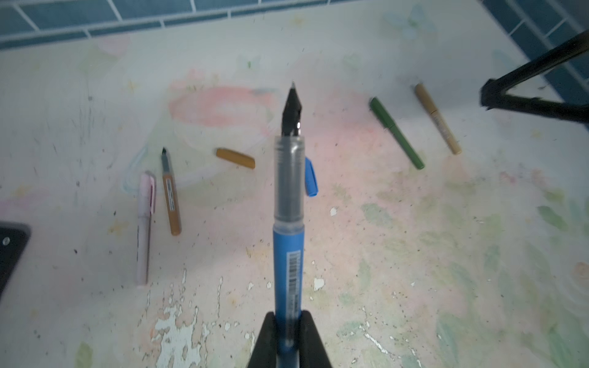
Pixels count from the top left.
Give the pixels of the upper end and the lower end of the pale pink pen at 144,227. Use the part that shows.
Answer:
147,171 and 140,285
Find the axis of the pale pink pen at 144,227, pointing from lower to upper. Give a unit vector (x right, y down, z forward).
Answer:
(-0.10, -0.95, 0.30)
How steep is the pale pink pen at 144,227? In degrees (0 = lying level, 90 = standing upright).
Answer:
5°.
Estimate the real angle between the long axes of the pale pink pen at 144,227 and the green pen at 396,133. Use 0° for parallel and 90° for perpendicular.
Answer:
25°.
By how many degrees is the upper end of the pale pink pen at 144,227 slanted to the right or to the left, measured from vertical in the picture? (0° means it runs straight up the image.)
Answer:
Right by 4°.
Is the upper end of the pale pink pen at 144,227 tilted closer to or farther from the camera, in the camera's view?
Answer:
Farther.
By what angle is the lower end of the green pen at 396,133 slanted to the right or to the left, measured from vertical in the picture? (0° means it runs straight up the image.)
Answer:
Right by 37°.
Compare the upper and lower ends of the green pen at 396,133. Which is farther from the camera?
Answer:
Upper.
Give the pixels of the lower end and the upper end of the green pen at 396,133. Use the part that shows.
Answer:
422,168 and 371,99
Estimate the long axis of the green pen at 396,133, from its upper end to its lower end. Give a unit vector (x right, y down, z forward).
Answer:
(0.51, 0.82, -0.26)
